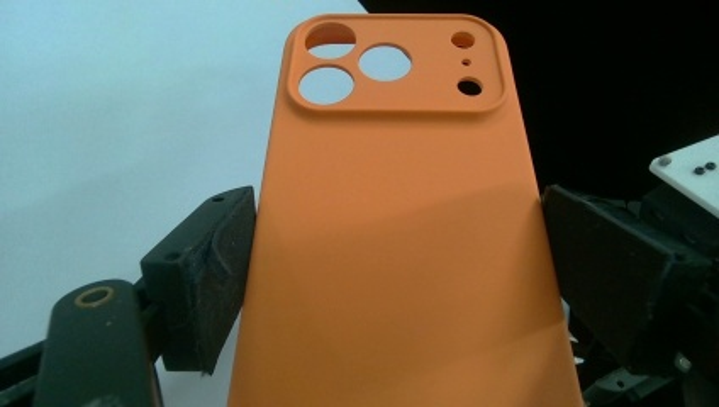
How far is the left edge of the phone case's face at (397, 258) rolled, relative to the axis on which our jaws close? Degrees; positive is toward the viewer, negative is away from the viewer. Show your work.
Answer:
Normal (right, down, forward): x=0.00, y=-0.34, z=-0.94
Line between the fingertips: x=1.00, y=0.00, z=0.00
Result: 0
